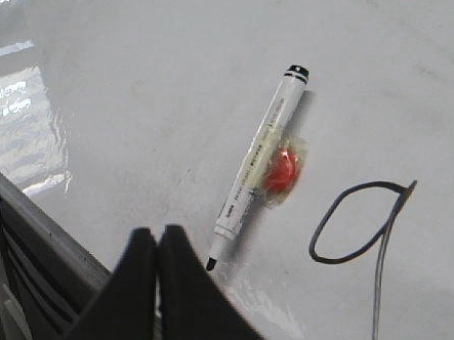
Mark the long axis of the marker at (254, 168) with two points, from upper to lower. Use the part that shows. (300, 66) and (208, 270)
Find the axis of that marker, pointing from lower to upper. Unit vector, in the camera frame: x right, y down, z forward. (0.41, -0.90, 0.13)
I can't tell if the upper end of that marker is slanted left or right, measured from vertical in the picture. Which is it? Right
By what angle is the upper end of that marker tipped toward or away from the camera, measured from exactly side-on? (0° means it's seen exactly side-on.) Away from the camera by 10 degrees
